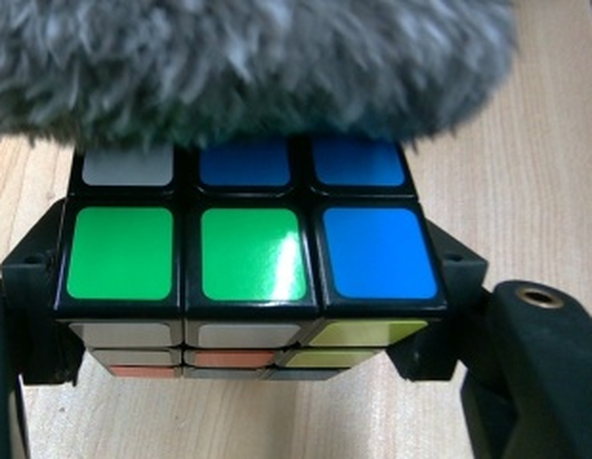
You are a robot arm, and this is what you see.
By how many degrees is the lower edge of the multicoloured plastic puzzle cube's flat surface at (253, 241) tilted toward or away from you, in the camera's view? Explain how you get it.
Normal (right, down, forward): (0.20, -0.40, -0.90)
Result: 22° toward me
